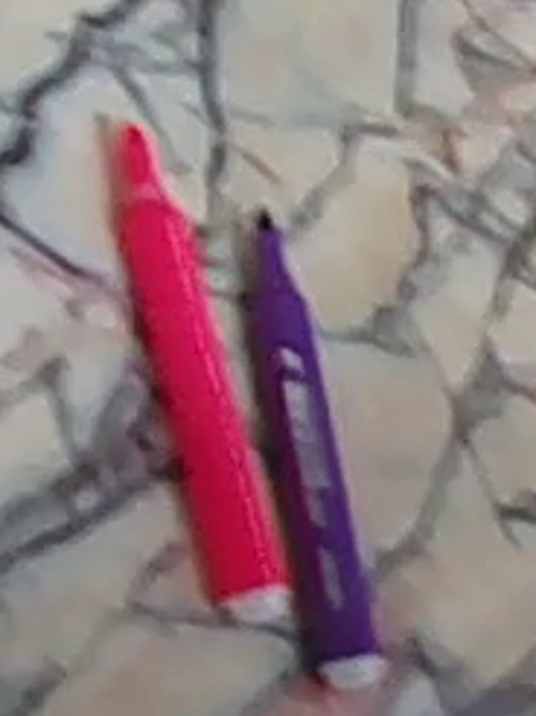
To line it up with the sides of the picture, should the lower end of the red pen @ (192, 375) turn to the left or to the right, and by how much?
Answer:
Turn it left by 16°.
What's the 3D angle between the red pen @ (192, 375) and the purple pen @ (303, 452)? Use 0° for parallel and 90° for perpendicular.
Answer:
8°.
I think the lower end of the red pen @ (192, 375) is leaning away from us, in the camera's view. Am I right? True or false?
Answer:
False.
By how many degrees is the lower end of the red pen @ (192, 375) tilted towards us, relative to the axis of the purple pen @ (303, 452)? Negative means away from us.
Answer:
-6
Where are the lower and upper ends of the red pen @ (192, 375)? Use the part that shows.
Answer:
(265, 626) and (124, 121)
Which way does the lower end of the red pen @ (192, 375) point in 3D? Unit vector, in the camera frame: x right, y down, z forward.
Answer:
(0.27, 0.95, -0.17)
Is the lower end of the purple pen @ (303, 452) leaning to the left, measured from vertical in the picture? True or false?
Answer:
False.
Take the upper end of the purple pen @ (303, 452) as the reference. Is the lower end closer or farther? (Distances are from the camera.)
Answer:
Closer.
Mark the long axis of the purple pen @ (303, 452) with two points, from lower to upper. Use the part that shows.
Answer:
(352, 685) and (257, 218)
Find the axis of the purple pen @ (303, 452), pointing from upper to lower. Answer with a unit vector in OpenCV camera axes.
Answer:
(0.18, 0.94, -0.28)
